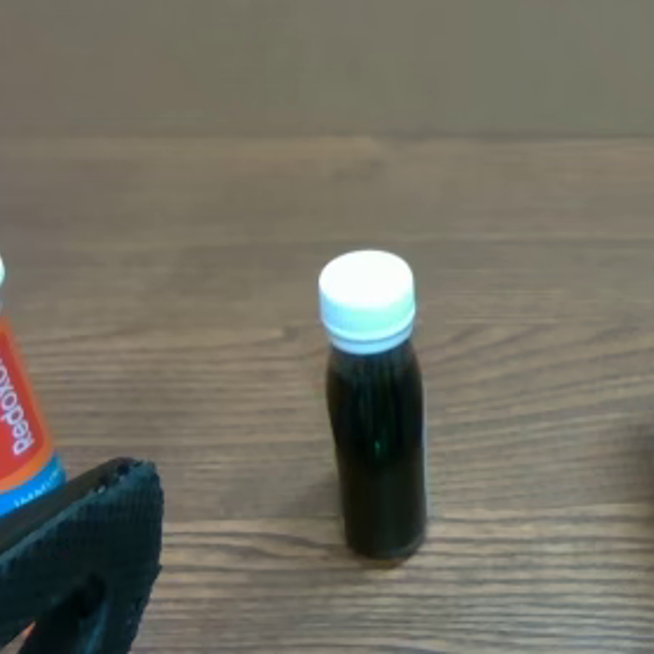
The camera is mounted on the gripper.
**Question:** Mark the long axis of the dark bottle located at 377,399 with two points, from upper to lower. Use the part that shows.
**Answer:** 365,251 and 391,558

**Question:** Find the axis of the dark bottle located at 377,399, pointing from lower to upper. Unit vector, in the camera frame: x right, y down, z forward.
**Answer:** (-0.10, -0.87, -0.48)

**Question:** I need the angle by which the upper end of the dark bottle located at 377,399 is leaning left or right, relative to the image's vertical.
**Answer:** 5° left

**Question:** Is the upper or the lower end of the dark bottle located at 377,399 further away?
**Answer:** lower

